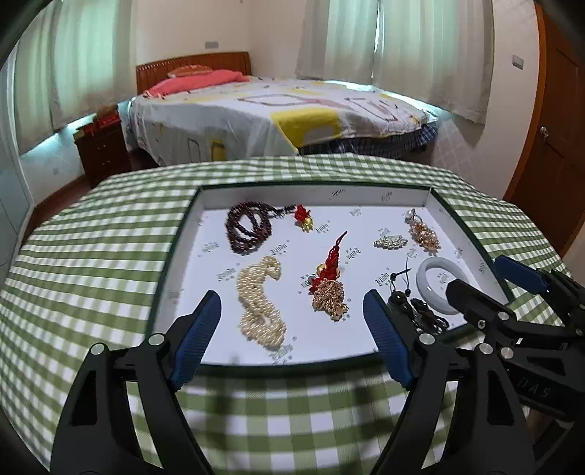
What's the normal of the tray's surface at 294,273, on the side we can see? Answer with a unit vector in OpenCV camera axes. x=0.04, y=-0.73, z=-0.68
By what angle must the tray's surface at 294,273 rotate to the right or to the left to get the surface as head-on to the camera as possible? turn it 3 deg to the left
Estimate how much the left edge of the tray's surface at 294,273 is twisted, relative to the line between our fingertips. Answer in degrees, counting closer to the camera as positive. 2
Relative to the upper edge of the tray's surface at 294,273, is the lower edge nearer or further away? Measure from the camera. nearer
